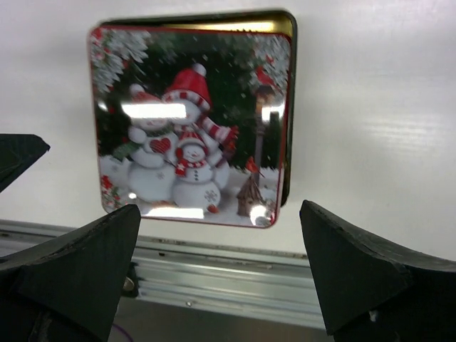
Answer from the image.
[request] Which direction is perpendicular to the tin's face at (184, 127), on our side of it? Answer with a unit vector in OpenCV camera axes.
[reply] (-0.11, 0.30, -0.95)
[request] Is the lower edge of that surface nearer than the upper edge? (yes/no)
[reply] No.
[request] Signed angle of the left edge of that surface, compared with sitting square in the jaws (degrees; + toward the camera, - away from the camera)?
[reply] -6
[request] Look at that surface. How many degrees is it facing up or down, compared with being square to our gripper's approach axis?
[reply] Up by 32 degrees.
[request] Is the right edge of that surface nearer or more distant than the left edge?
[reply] Nearer.
